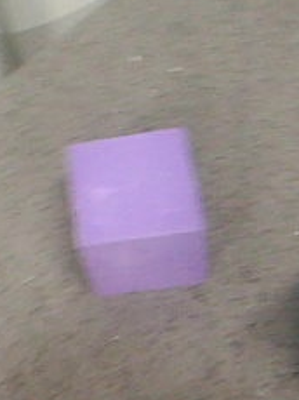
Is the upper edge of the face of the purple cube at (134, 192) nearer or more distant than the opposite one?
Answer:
More distant
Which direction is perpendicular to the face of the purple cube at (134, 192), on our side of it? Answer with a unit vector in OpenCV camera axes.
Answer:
x=-0.05, y=-0.51, z=-0.86
